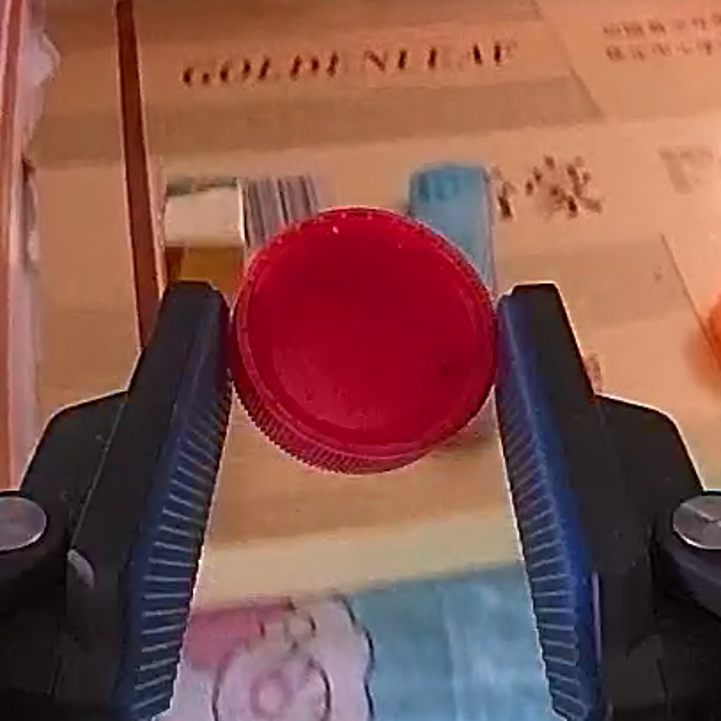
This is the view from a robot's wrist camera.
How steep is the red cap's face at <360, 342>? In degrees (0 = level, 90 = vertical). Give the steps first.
Normal (right, down, forward): x=0.13, y=-0.18, z=-0.98
Up: x=0.08, y=-0.58, z=-0.81
Result: 25 degrees
